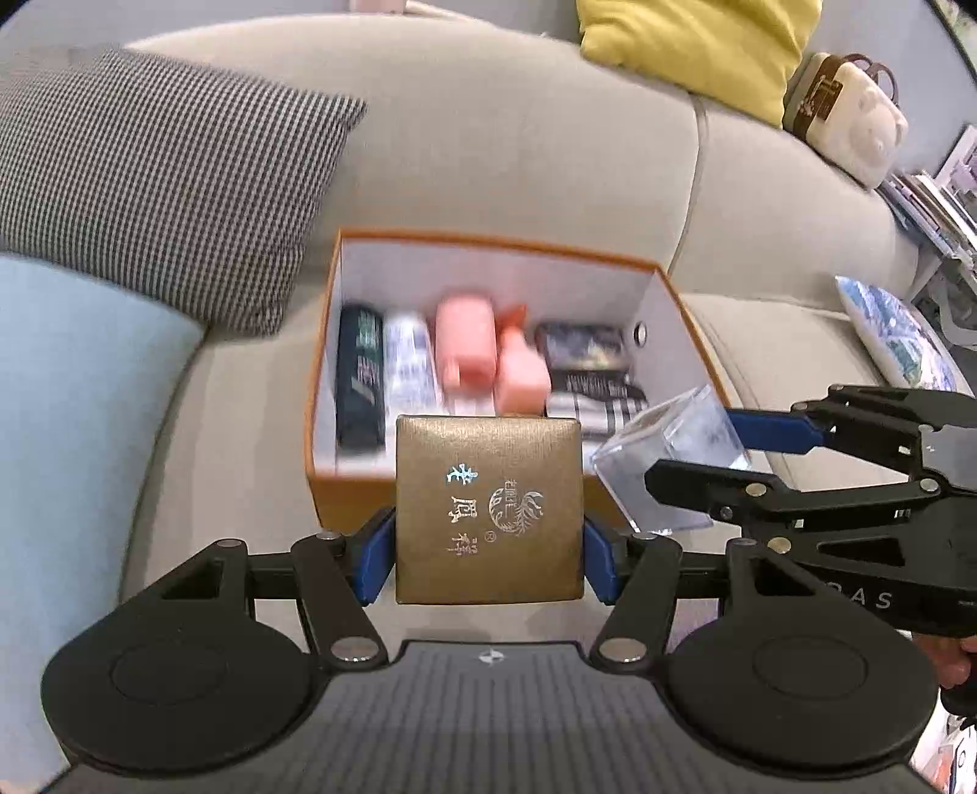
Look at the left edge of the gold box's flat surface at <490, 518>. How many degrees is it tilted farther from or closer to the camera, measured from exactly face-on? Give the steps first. Normal (right, down, forward): (0.07, -0.19, -0.98)
Result: Closer to the camera by 4 degrees
